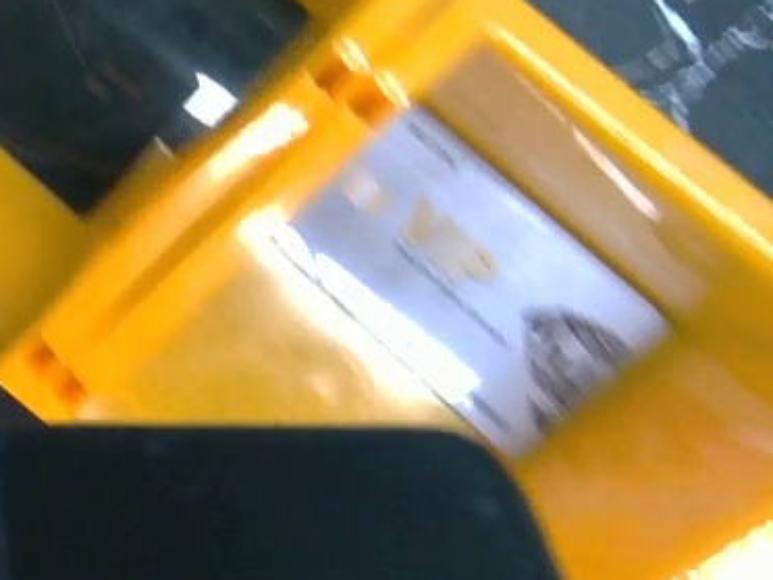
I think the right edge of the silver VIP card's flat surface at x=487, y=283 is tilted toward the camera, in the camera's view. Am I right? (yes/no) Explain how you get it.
Normal (right, down, forward): (0.21, 0.10, -0.97)
Result: No
